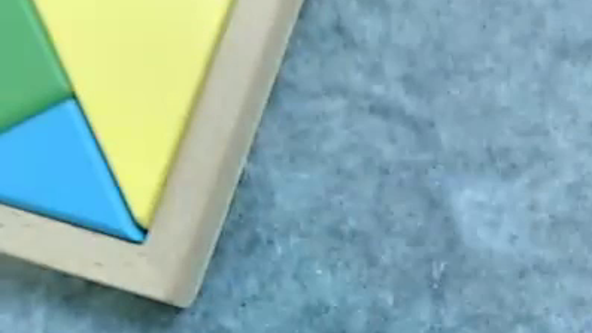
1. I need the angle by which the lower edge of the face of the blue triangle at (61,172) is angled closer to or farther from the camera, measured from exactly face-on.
21° closer to the camera.
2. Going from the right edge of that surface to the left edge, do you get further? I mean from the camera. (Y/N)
Y
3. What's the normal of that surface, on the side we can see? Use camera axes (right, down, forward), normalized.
(-0.27, -0.34, -0.90)
